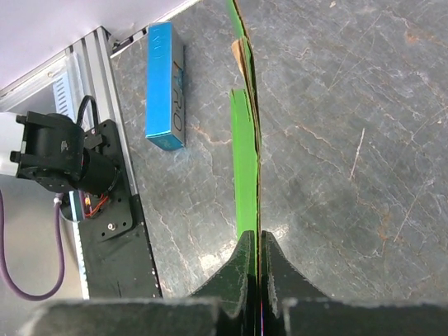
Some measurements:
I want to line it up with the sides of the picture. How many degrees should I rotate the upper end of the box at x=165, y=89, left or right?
0°

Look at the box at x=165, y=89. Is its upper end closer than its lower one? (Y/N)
N

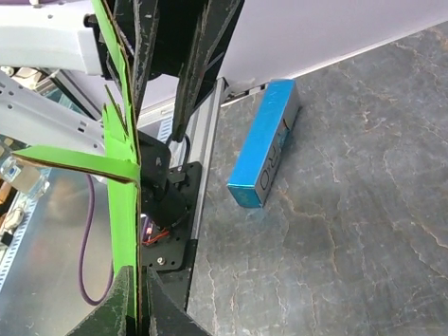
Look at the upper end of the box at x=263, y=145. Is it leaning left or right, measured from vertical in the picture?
Right

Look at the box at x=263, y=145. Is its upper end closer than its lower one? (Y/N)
N

